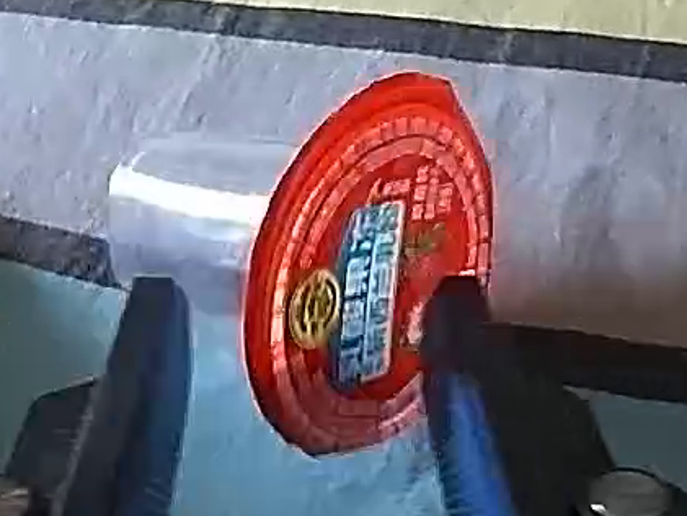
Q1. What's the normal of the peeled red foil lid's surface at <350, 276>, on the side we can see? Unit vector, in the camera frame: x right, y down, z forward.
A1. (0.66, 0.15, -0.73)

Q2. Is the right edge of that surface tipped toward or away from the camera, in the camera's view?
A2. away

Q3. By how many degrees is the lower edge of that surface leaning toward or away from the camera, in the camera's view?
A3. 12° away

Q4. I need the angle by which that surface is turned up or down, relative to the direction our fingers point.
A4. 15° up

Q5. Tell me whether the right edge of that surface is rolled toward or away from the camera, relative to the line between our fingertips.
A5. away

